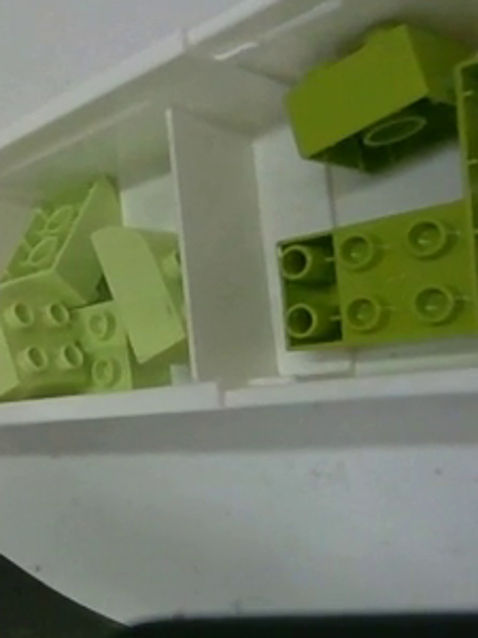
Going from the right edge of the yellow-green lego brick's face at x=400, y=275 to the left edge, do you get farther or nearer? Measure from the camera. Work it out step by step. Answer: Normal (right, down, forward): [-0.59, -0.01, -0.81]
Result: Farther.
